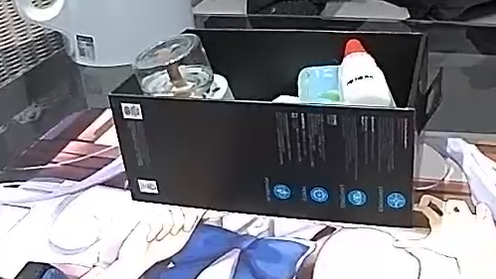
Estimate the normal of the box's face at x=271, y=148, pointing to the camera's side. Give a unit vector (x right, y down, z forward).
(-0.32, 0.48, -0.82)
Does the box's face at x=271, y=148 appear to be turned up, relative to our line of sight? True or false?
false
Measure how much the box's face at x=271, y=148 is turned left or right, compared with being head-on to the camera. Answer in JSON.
{"direction": "left", "degrees": 19}
